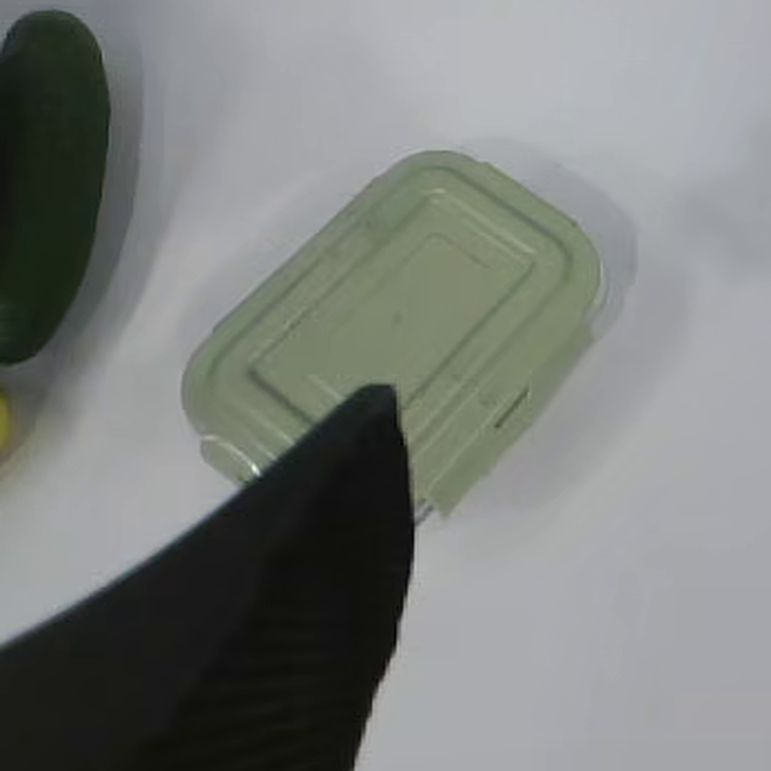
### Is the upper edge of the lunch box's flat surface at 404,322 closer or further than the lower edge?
further

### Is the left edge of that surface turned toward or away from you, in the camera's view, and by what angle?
12° away from me

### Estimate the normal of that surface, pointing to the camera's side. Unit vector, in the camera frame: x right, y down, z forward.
(-0.20, -0.38, -0.90)

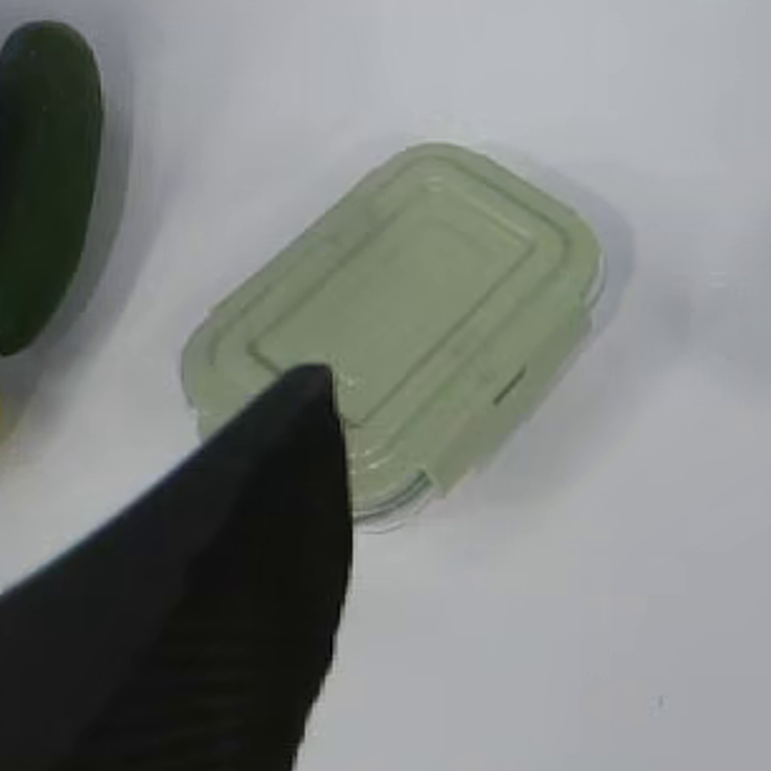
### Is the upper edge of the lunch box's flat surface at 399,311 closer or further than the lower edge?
further

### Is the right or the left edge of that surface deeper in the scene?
the left edge

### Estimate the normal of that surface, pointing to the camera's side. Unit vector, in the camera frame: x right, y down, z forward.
(-0.15, -0.47, -0.87)

